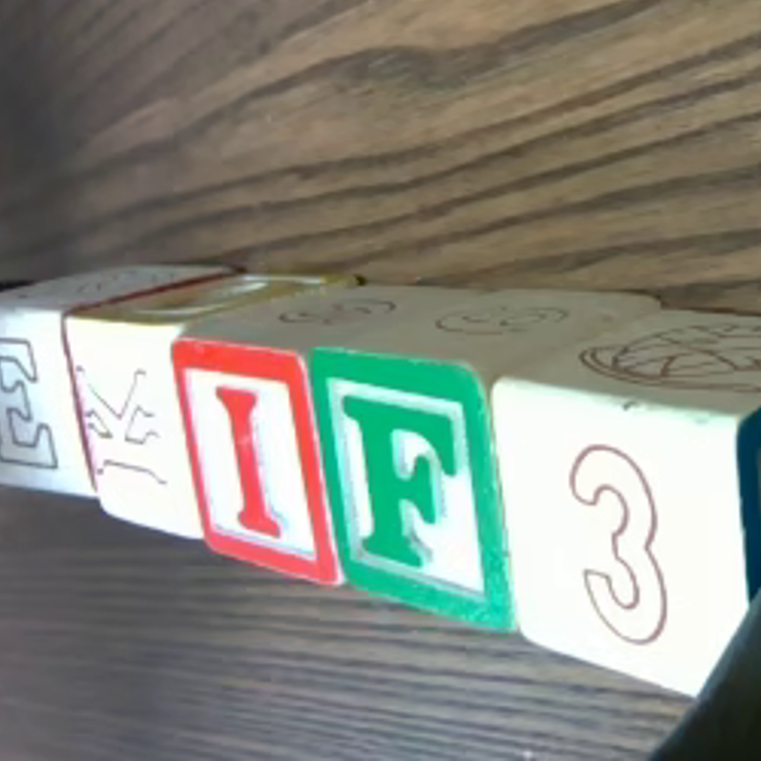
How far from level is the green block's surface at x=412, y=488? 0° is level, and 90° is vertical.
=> 2 deg
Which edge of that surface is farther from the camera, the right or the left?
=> left
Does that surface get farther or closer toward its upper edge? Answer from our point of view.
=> closer
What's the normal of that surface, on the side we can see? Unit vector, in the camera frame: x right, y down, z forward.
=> x=-0.78, y=0.26, z=-0.57
